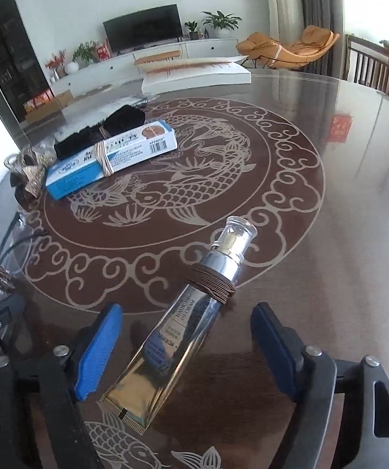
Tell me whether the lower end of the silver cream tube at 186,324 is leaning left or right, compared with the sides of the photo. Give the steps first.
Ends: lower 120,422; upper 246,219
Result: left
